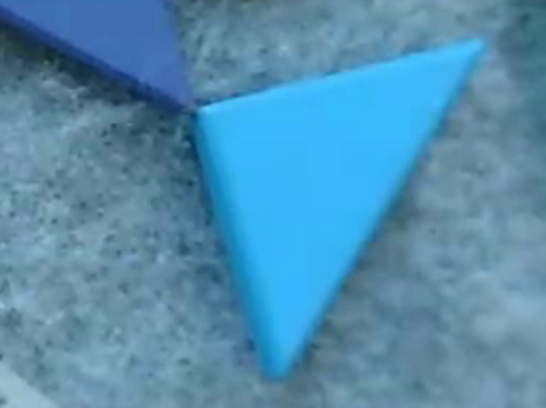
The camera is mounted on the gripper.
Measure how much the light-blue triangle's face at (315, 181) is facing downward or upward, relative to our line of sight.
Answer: 3 deg upward.
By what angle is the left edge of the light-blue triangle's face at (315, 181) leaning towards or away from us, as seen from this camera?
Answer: 15 deg towards us.
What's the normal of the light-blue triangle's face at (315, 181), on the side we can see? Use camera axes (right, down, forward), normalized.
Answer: x=0.23, y=-0.02, z=-0.97
